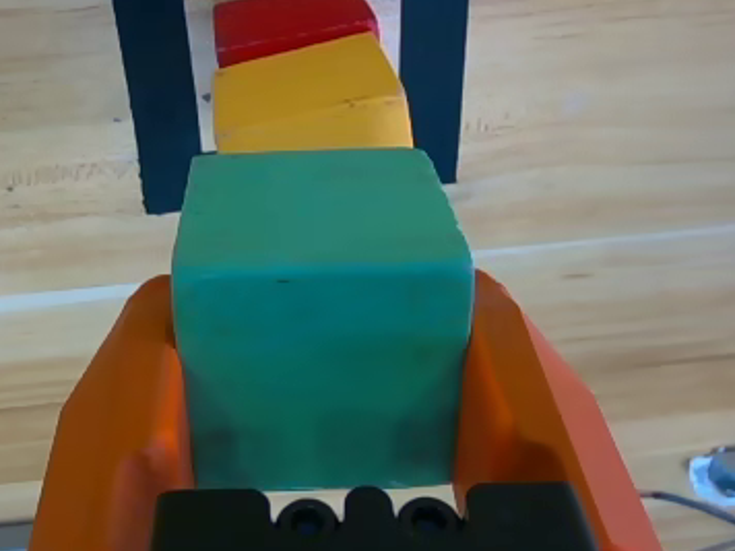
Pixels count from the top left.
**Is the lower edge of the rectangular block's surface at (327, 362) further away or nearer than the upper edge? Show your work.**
Normal (right, down, forward): [0.14, 0.51, -0.85]
Result: further away

